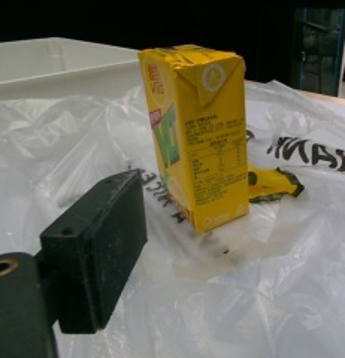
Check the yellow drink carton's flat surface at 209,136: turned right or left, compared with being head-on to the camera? Right.
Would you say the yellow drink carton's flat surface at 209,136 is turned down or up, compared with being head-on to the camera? Down.
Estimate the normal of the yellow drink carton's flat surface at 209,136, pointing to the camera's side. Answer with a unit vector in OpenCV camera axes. (0.33, 0.40, -0.85)
